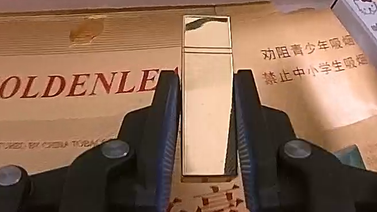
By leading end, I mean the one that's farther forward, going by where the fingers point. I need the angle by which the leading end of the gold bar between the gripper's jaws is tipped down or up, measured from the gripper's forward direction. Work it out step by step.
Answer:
Ends: upper (205, 15); lower (208, 181)
Axis, lower to upper (right, down, forward): (0.00, -0.98, 0.21)
Fingers: (0.04, -0.56, 0.83)
Result: 44° up
